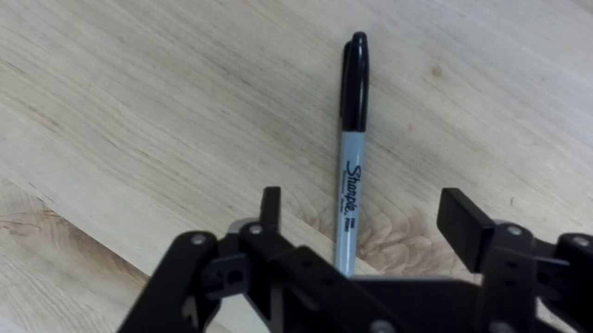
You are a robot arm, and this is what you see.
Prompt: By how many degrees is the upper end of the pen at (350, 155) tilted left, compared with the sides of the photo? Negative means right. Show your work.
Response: Ends: upper (358, 31); lower (343, 275)
Result: -3

